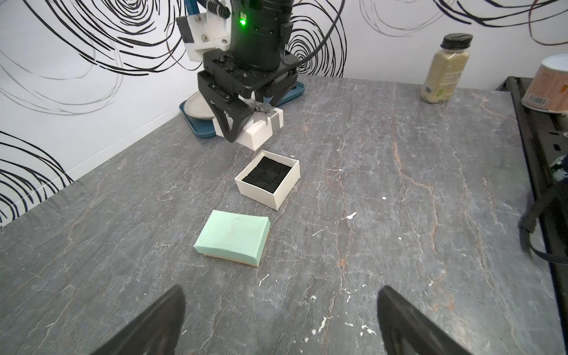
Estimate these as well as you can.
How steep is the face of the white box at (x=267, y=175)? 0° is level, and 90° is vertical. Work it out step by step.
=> Normal (right, down, forward): (-0.15, -0.66, -0.74)
Up: (-0.13, -0.70, -0.70)
Result: 4 degrees
